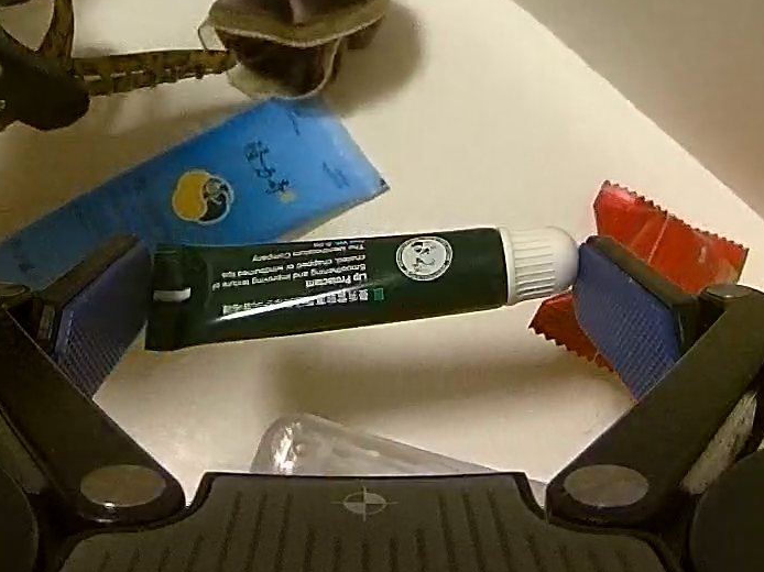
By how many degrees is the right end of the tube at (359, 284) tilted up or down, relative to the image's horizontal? 7 deg up
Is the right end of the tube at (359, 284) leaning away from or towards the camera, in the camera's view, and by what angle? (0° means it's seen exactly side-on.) 1 deg towards
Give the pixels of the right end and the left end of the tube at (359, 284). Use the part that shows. (577, 252) and (141, 304)
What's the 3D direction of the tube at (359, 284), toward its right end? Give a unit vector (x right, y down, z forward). x=0.99, y=-0.13, z=0.00
